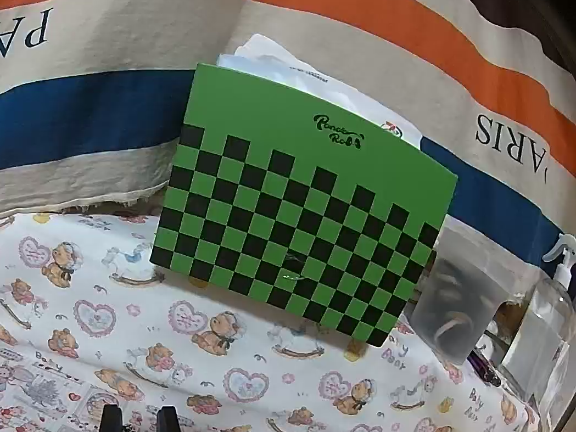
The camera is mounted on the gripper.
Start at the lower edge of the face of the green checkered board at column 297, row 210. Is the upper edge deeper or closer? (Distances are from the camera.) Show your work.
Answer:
Normal (right, down, forward): (0.11, 0.19, -0.97)
Result: closer
